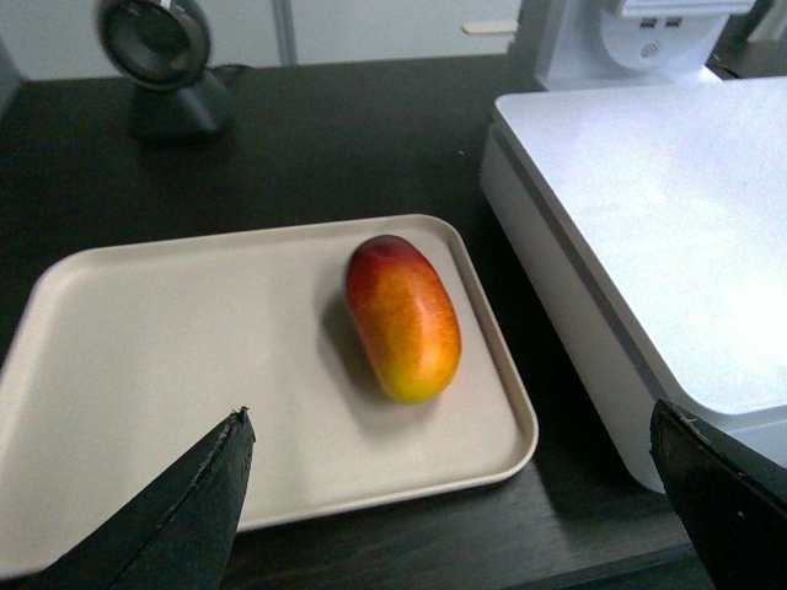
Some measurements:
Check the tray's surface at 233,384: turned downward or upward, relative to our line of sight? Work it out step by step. Normal (right, down, forward): [0.00, -0.68, -0.73]
Result: upward
